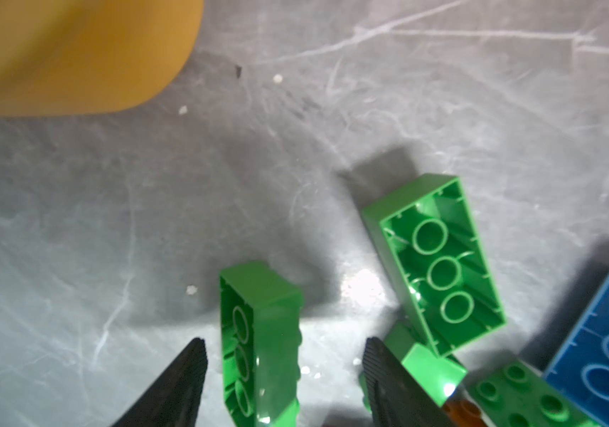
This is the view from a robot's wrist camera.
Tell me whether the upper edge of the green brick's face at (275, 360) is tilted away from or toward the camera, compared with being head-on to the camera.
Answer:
Toward the camera.
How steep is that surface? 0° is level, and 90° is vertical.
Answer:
30°.
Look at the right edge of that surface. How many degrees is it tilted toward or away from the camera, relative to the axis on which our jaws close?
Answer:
Away from the camera by 31°.
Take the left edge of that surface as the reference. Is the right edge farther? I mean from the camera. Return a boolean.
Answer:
True
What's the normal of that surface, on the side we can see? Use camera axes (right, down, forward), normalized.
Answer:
x=0.59, y=0.12, z=-0.80
